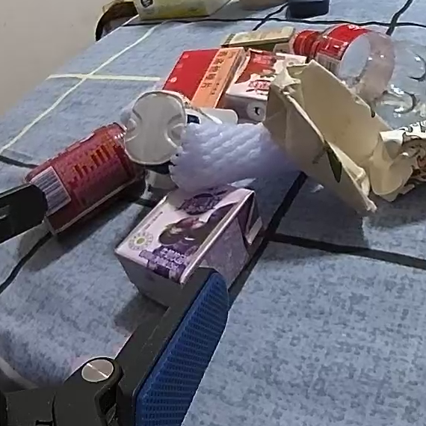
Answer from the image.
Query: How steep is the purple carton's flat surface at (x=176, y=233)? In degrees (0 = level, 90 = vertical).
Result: 3 deg
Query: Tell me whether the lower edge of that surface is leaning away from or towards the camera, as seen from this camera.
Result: towards
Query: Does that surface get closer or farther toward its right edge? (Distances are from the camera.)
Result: closer
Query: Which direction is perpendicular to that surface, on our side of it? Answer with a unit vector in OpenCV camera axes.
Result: [-0.26, -0.75, -0.61]
